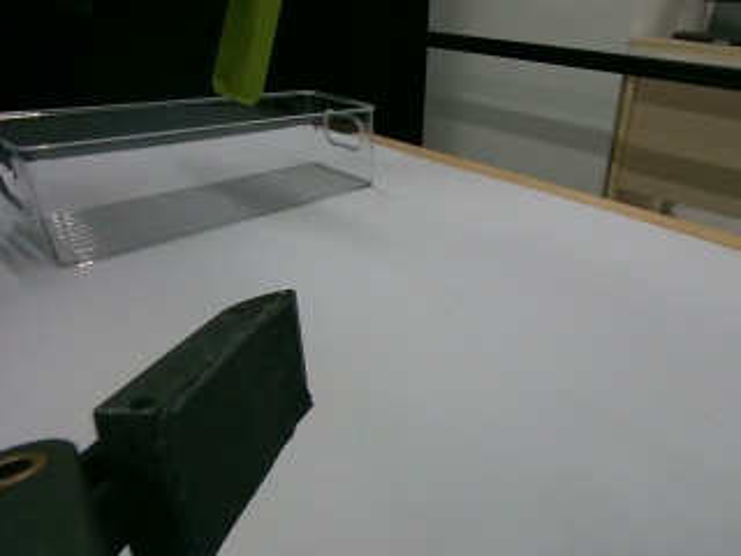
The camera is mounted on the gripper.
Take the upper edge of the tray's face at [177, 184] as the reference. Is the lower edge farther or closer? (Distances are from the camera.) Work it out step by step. Normal (right, down, forward): [0.68, 0.37, -0.64]
Result: Farther
